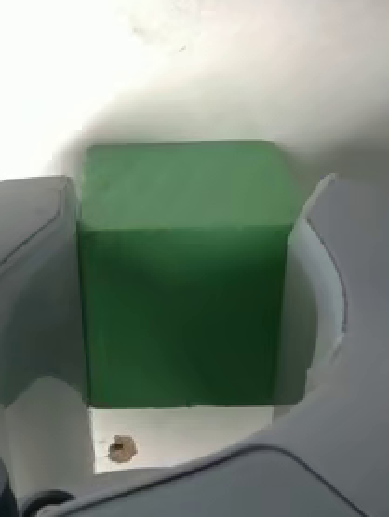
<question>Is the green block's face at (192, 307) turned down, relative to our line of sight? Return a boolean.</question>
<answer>True</answer>
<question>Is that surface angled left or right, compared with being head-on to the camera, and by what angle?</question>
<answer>3° right.</answer>
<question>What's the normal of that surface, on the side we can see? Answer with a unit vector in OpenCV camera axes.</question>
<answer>(0.06, 0.41, -0.91)</answer>
